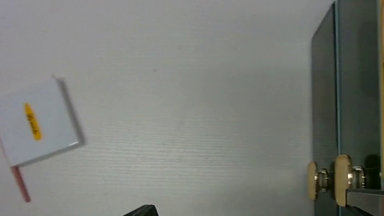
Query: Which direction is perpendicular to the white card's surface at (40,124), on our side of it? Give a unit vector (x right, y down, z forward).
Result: [-0.10, -0.21, -0.97]
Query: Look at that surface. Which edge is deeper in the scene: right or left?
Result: left
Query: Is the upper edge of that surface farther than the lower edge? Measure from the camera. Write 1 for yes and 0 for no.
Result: 1
